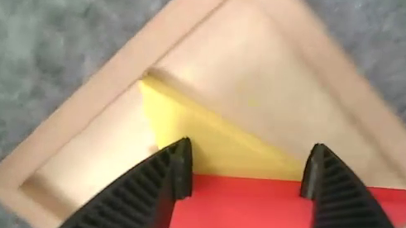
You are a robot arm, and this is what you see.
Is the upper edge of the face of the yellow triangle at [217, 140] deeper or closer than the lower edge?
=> closer
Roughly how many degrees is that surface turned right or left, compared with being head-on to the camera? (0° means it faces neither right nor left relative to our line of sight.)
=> left by 6°
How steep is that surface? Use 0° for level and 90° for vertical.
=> 10°
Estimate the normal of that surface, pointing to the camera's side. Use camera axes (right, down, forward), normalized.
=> [-0.11, 0.57, -0.82]
